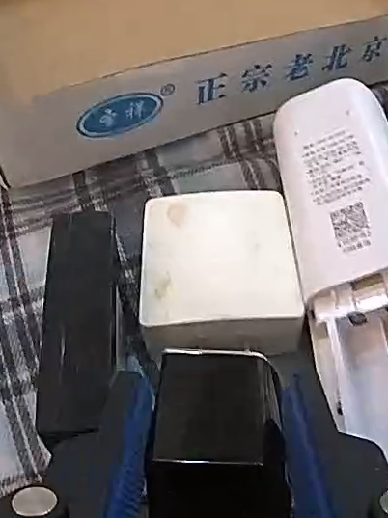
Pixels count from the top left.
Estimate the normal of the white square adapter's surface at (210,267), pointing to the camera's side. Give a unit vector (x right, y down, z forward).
(-0.07, -0.61, -0.79)
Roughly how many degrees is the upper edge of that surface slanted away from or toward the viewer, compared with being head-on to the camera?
37° away
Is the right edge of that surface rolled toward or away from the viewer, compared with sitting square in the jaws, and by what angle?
3° toward
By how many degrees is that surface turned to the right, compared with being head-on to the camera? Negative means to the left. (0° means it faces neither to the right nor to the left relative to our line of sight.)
-3
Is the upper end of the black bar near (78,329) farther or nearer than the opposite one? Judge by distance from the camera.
farther
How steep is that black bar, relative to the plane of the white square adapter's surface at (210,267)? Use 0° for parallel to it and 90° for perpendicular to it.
0°
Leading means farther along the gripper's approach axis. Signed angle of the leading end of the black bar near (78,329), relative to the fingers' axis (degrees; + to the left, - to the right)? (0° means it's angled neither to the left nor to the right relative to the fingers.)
6
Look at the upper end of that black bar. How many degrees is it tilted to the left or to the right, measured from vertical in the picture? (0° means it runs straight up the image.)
3° right
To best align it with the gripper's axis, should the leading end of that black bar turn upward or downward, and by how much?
turn it 34° down
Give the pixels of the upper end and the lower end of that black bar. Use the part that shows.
(86,209) and (73,448)
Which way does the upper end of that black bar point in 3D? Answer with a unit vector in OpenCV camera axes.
(-0.06, -0.78, 0.62)
